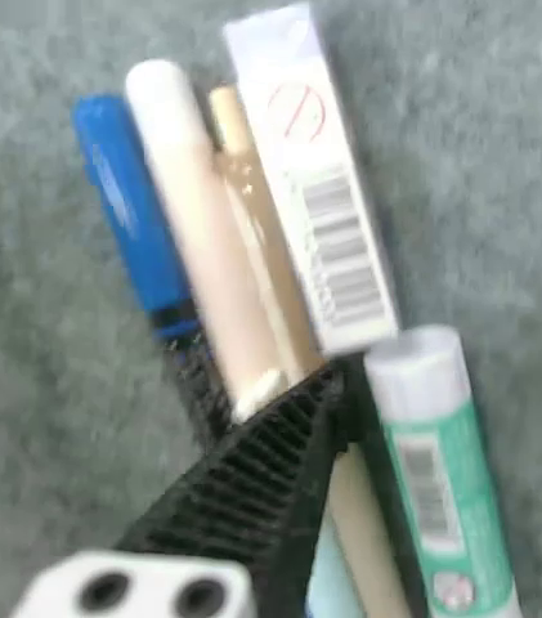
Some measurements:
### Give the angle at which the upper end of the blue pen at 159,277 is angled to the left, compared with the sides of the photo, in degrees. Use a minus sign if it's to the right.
21

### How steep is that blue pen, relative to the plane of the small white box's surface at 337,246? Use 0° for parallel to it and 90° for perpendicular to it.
0°

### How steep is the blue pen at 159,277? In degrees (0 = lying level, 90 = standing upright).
1°

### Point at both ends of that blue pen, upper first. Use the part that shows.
89,96 and 221,441

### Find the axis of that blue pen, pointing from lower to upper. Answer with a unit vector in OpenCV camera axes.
[-0.30, -0.93, -0.22]

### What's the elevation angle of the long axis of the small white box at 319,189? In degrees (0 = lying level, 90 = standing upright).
2°

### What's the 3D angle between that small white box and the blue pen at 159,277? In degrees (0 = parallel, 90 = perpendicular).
3°

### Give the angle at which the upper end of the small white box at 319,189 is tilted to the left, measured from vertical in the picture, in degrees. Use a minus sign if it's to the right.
17

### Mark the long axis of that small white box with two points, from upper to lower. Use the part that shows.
265,11 and 367,345

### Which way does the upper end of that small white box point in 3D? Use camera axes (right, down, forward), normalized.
[-0.31, -0.94, -0.17]

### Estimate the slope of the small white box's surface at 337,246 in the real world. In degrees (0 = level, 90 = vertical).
1°

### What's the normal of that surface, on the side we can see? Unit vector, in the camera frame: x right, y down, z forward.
[-0.24, 0.29, -0.93]

